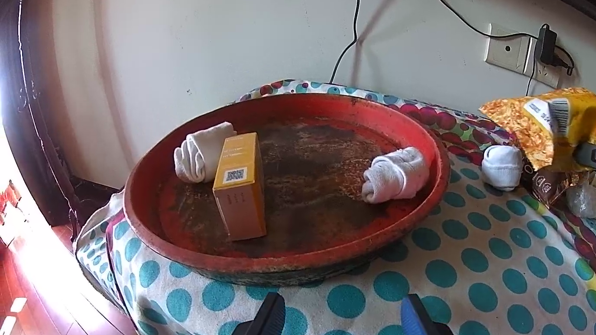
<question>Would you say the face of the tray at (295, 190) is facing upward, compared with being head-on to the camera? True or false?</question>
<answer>True.</answer>
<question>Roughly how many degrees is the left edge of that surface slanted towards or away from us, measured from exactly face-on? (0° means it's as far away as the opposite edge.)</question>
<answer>Away from us by 7°.</answer>
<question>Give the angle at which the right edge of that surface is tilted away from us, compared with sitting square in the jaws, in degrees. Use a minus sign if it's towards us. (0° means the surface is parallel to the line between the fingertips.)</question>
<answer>2</answer>
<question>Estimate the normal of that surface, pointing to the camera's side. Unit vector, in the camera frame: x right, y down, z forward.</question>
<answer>[-0.06, -0.85, -0.52]</answer>
